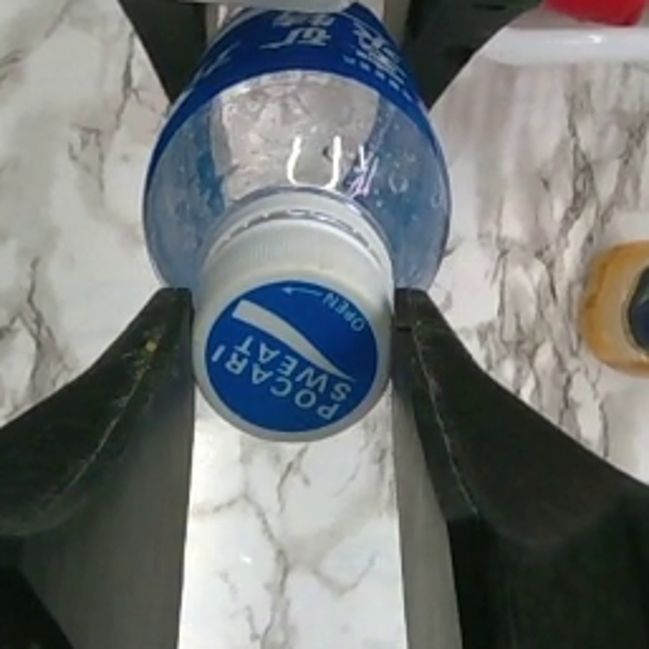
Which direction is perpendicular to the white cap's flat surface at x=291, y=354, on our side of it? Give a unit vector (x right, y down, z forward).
x=0.03, y=0.50, z=-0.87

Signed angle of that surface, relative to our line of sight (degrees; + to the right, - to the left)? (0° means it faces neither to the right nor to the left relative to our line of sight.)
0

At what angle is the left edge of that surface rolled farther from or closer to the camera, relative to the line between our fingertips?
closer by 2 degrees

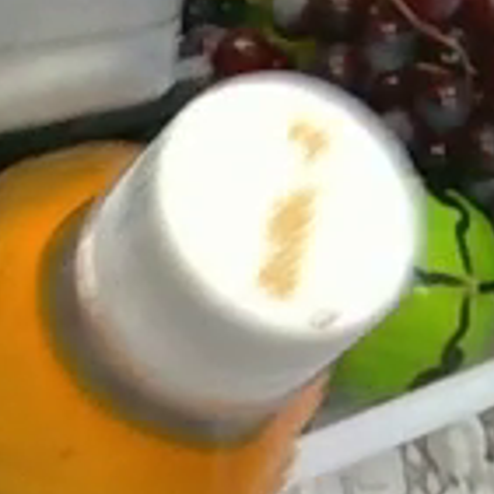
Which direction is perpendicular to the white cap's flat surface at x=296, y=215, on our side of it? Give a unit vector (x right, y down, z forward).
x=0.41, y=-0.31, z=-0.86

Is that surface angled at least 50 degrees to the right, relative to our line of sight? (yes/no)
no

